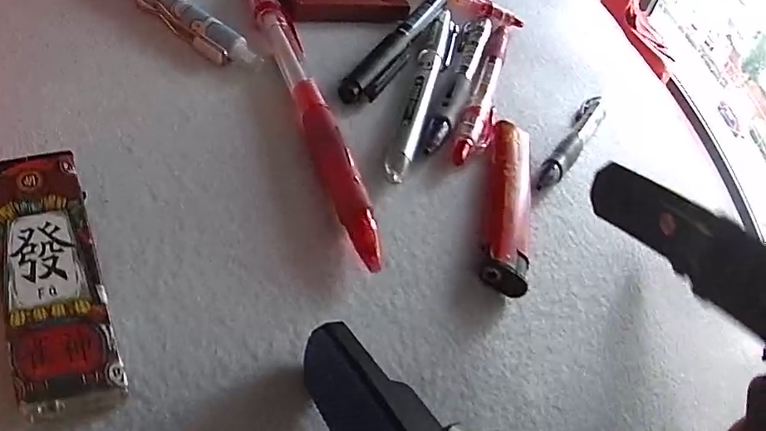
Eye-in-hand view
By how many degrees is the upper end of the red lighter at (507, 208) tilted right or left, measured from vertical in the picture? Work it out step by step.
Ends: upper (506, 119); lower (500, 296)
Result: 2 degrees right

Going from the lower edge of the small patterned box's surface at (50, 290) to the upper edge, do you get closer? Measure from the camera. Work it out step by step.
Normal (right, down, forward): [0.45, -0.55, -0.71]
Result: no

